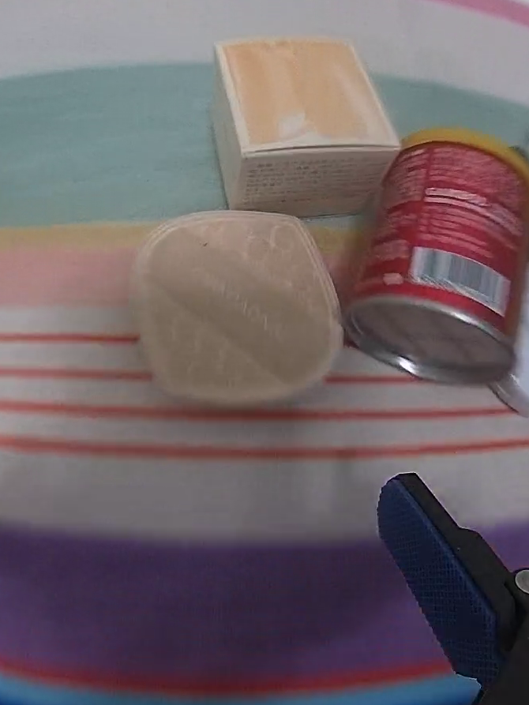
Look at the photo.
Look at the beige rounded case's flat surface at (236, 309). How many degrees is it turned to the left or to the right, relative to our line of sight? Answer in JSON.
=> {"direction": "right", "degrees": 4}
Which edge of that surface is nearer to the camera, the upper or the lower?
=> Lower
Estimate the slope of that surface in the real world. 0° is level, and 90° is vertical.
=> 0°
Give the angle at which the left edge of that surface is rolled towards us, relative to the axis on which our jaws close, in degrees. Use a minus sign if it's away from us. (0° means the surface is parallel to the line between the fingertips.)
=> -4
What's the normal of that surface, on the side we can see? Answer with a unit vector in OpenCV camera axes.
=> (0.12, -0.23, -0.97)
